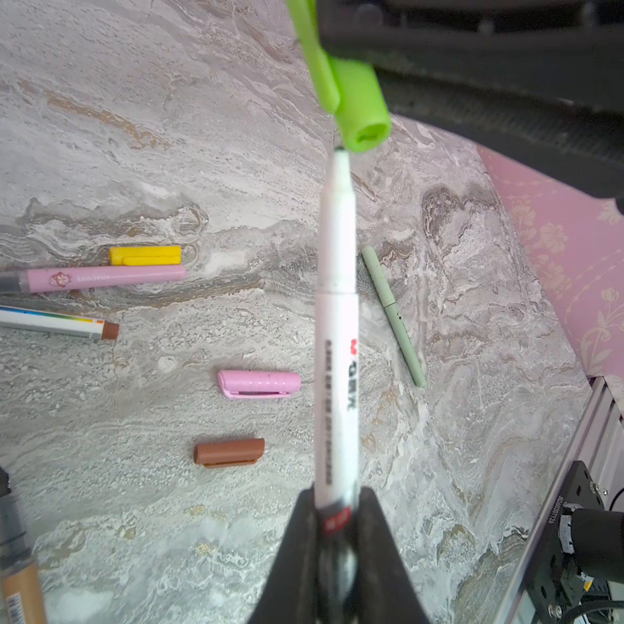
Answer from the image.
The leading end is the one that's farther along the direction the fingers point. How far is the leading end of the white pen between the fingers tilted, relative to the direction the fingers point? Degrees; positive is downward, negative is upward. -64
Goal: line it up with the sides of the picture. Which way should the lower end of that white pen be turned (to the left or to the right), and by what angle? 0°.
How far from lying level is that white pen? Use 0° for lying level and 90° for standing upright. 19°.
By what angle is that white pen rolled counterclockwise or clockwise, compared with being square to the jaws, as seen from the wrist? CW by 1°.
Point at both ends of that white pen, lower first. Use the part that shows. (334, 622) and (338, 148)
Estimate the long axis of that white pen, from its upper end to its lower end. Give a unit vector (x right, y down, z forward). [-0.01, 1.00, 0.03]
